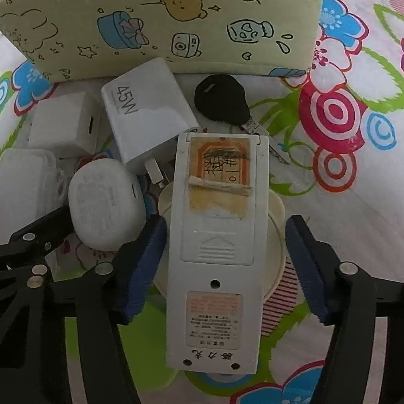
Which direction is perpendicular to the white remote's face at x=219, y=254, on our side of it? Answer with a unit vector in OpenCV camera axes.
x=-0.13, y=-0.10, z=-0.99
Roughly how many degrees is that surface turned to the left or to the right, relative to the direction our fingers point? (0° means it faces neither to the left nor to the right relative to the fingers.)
to the left by 3°
